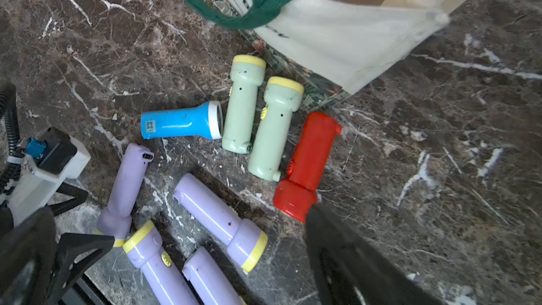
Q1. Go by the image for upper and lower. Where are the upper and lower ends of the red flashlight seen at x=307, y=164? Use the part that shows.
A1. x=325, y=114 and x=289, y=216

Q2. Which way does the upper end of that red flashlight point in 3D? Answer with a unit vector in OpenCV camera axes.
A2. [0.40, -0.91, 0.12]

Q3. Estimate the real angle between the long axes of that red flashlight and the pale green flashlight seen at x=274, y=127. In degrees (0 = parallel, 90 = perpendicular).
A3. 11°

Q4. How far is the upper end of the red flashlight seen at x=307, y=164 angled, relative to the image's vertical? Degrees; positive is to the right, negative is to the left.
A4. 19

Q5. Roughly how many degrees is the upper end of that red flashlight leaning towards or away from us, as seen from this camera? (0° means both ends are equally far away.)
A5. away from us by 8°

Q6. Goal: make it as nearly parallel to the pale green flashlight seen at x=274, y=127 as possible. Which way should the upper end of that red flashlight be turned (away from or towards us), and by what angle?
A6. turn it towards us by 11°

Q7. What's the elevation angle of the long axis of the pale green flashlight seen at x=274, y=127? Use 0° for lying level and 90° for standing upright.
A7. 4°

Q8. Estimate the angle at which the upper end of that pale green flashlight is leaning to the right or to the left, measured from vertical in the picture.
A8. to the right by 16°

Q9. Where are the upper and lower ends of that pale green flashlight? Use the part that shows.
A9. x=288, y=79 and x=259, y=177

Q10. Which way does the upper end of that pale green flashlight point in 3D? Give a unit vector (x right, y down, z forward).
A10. [0.32, -0.94, -0.06]

